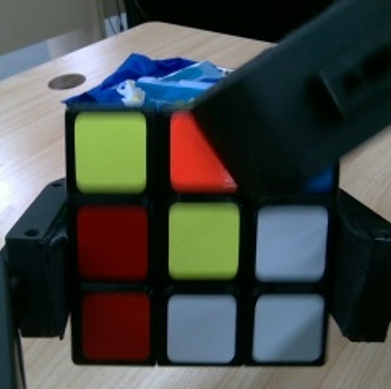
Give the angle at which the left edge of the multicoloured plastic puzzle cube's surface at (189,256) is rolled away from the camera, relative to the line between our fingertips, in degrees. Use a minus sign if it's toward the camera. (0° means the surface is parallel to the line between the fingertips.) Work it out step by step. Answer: Normal (right, down, forward): [0.04, 0.17, -0.98]
Line between the fingertips: [0.99, 0.00, 0.12]
Result: 5
